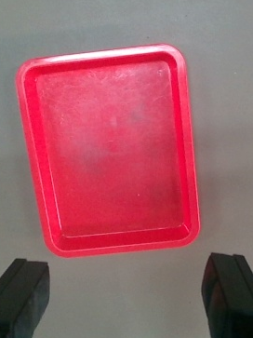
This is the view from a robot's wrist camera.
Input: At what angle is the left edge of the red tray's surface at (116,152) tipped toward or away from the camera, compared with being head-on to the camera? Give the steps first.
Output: Normal (right, down, forward): x=-0.08, y=0.26, z=-0.96
Result: away from the camera by 6 degrees
